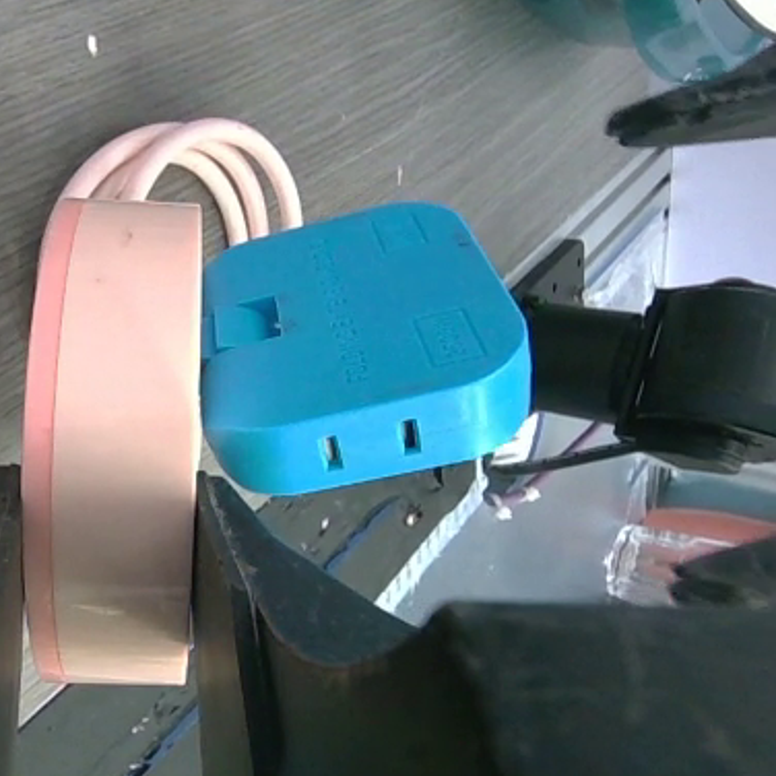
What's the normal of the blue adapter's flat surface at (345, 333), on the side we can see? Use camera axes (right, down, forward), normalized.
x=-0.08, y=-0.73, z=-0.67
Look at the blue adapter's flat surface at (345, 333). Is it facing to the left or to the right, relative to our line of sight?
To the left.
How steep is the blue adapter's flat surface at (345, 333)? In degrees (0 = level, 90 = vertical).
84°.
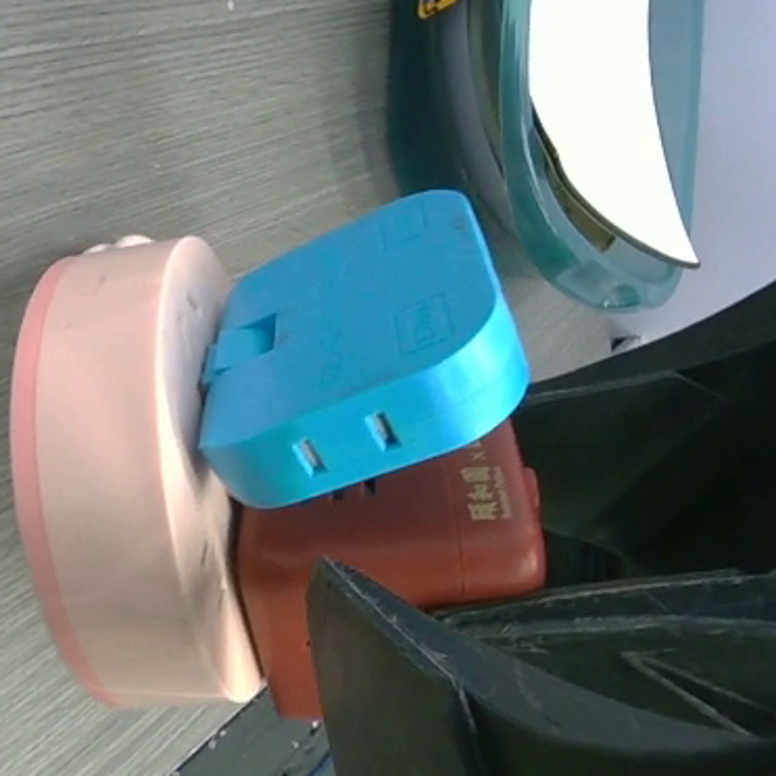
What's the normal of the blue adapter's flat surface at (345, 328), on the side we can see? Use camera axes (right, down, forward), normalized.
x=-0.34, y=-0.76, z=-0.55
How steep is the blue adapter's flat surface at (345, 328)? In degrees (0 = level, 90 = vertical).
87°.
